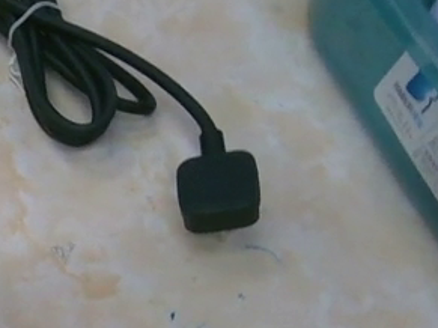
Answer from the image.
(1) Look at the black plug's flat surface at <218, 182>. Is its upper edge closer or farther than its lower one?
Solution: Farther.
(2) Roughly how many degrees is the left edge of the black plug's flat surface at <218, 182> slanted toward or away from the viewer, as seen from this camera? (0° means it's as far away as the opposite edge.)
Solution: 6 deg away.
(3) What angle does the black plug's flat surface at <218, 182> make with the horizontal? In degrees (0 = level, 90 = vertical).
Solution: 23 deg.
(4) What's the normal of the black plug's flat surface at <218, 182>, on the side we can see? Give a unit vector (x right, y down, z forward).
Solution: x=-0.09, y=-0.59, z=-0.81
